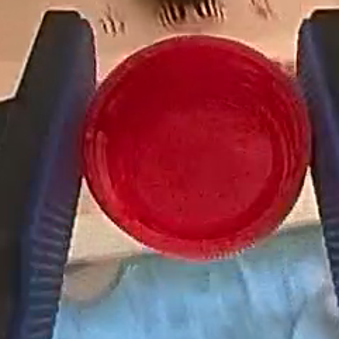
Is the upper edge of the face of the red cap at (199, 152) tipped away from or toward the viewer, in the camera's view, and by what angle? 9° away from the viewer
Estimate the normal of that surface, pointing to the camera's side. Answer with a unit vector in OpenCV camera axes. (-0.01, -0.13, -0.99)
